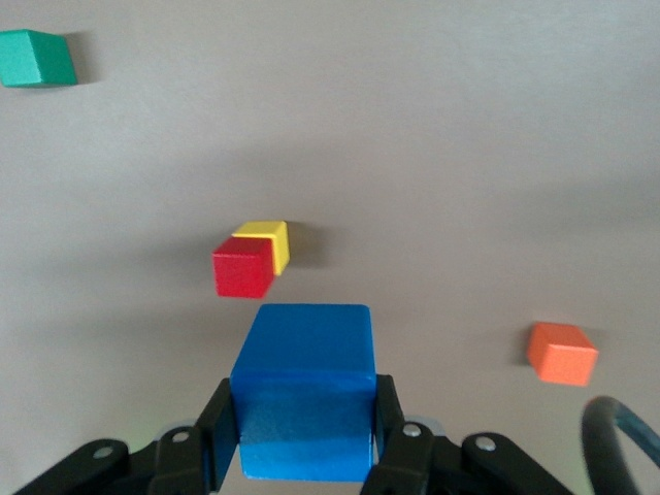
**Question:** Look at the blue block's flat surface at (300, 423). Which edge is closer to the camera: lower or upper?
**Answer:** upper

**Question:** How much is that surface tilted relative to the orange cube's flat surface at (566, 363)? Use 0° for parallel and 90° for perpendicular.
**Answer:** 5°

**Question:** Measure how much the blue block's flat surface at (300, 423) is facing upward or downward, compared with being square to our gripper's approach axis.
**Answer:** 10° down

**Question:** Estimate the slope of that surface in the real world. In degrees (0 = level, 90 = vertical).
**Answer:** 6°

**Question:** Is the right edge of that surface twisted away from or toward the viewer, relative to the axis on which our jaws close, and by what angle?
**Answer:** 4° toward

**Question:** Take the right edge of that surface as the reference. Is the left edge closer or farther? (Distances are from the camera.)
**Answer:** farther

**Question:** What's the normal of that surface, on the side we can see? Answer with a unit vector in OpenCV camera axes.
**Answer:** (-0.07, 0.28, -0.96)

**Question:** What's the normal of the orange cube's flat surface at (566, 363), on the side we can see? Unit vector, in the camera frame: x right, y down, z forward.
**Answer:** (-0.15, 0.32, -0.94)

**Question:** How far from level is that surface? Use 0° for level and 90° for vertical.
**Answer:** 3°

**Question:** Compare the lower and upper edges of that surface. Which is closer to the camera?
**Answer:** upper

